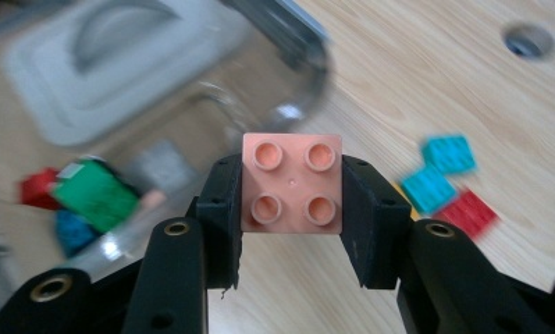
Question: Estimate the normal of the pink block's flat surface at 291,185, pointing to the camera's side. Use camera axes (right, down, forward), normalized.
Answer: (0.02, -0.10, -1.00)

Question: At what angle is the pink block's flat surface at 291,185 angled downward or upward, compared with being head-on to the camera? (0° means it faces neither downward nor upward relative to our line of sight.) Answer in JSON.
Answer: {"direction": "up", "degrees": 2}

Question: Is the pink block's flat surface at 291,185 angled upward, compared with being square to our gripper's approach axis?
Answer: Yes

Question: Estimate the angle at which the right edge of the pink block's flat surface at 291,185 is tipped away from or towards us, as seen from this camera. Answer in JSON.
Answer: {"direction": "away", "degrees": 4}

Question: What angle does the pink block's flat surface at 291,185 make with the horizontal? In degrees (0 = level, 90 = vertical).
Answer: 15 degrees

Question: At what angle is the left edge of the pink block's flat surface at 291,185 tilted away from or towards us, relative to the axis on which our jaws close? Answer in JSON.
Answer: {"direction": "away", "degrees": 2}

